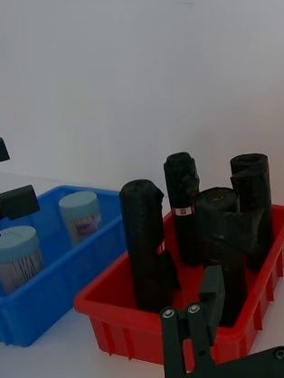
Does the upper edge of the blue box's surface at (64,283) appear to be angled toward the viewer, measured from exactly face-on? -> Yep.
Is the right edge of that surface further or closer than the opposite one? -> Further.
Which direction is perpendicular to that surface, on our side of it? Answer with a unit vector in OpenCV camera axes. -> [0.81, 0.19, -0.56]
